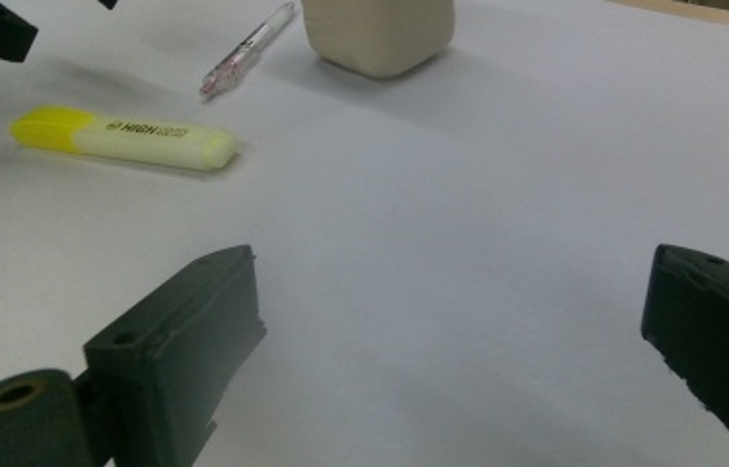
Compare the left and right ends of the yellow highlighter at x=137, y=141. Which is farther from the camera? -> left
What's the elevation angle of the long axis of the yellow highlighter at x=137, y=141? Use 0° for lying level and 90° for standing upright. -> 1 degree
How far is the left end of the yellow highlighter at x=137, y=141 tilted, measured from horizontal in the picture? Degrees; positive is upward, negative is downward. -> 8
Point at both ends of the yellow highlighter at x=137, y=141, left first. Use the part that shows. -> x=10, y=122 and x=235, y=154
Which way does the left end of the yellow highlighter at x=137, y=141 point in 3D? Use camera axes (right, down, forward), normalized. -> (-0.95, -0.16, 0.25)
